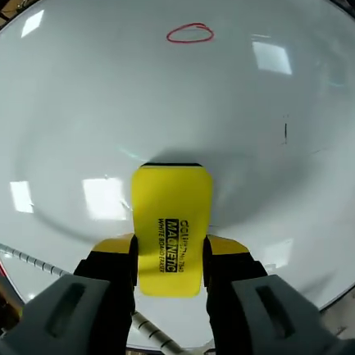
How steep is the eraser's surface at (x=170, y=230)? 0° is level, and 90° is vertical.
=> 1 degree
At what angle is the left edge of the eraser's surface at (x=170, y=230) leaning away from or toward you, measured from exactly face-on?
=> 2 degrees away from me
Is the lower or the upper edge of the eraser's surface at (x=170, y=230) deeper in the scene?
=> the lower edge
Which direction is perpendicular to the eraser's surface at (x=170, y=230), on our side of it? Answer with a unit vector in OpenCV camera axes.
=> (0.01, 0.17, -0.99)
